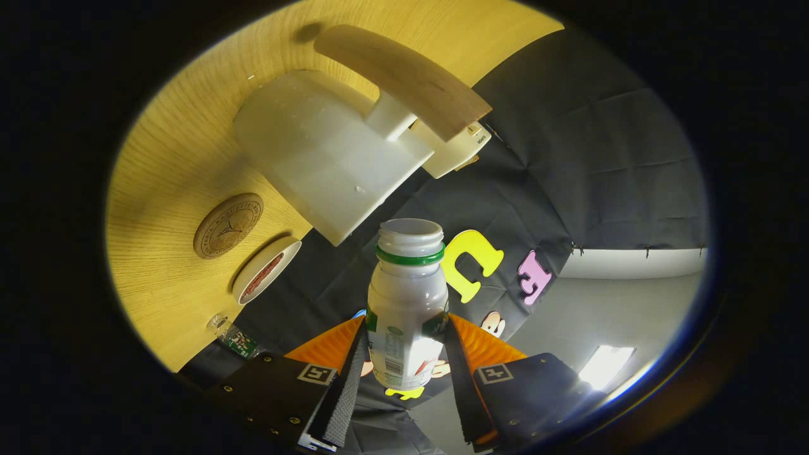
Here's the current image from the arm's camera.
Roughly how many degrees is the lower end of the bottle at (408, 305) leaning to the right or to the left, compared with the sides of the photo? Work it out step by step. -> Ends: lower (401, 390); upper (413, 218)
Result: 4 degrees to the left.
